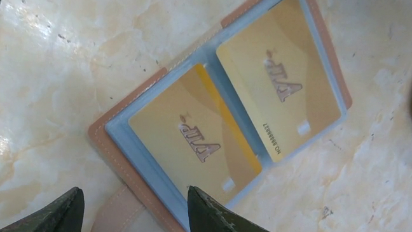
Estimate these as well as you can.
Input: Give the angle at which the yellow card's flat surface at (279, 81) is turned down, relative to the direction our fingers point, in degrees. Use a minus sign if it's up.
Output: -32
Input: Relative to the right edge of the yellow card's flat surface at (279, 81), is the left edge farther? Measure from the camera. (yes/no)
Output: no
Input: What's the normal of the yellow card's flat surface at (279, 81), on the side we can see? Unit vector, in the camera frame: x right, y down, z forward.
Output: [0.39, 0.18, -0.90]
